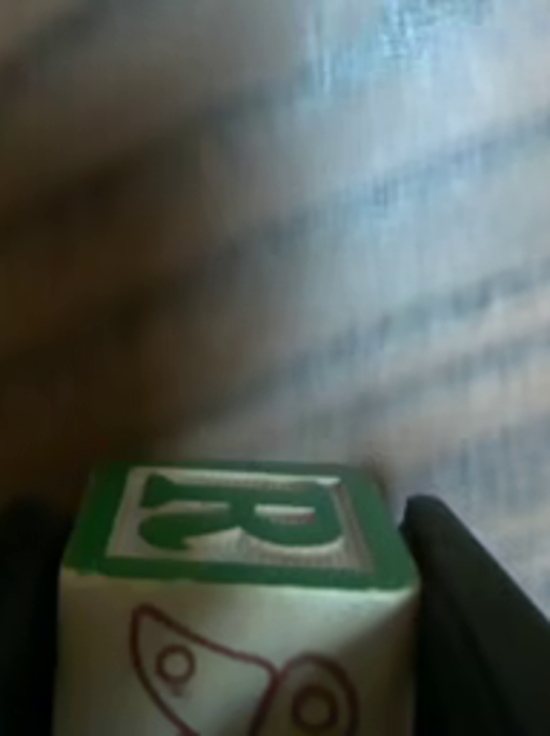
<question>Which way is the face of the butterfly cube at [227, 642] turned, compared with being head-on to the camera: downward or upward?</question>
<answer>downward</answer>
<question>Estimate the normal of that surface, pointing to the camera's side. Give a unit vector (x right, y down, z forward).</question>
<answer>x=0.04, y=0.20, z=-0.98</answer>
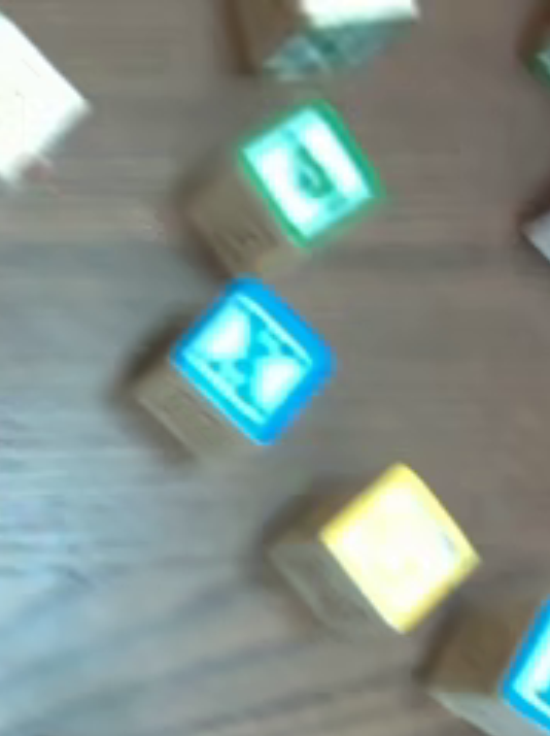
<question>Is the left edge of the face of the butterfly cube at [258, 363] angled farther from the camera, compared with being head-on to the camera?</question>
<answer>no</answer>
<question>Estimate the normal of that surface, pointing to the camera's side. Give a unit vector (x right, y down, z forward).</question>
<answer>x=0.44, y=-0.21, z=-0.87</answer>
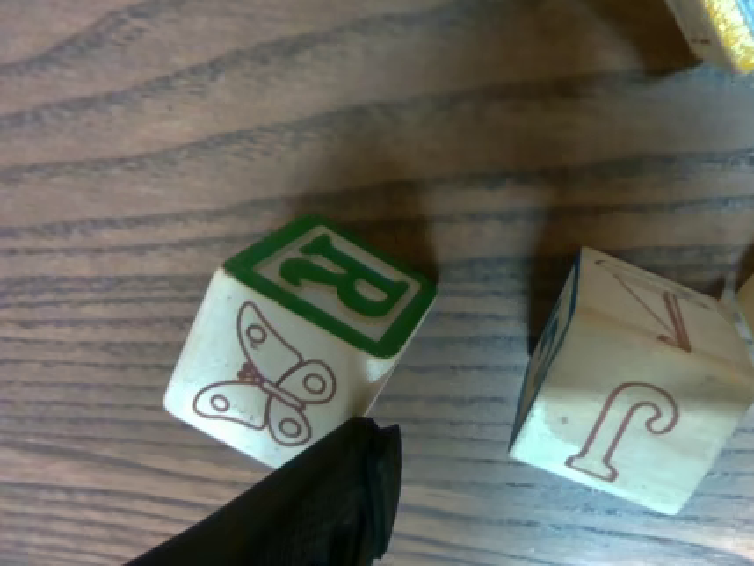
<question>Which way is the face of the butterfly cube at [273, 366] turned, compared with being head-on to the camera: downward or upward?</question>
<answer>downward</answer>
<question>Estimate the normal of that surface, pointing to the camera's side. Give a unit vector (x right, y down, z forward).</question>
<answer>x=-0.34, y=0.31, z=-0.89</answer>
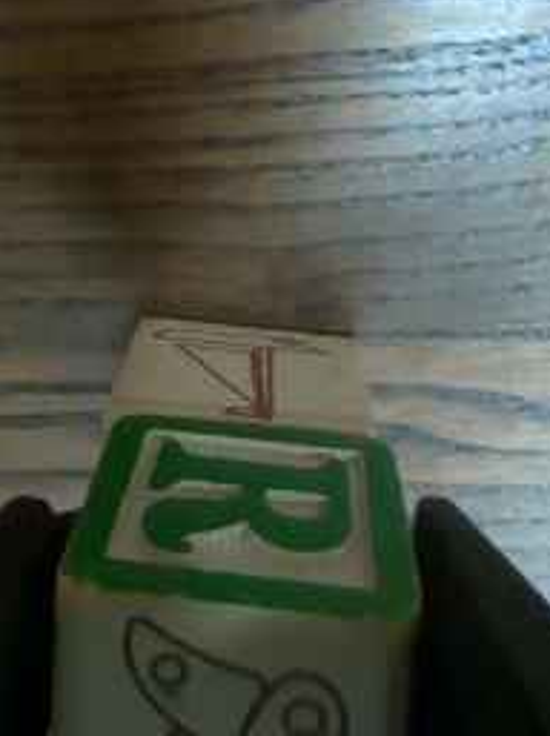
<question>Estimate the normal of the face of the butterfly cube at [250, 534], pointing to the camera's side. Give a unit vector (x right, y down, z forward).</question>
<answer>x=0.10, y=-0.87, z=-0.49</answer>
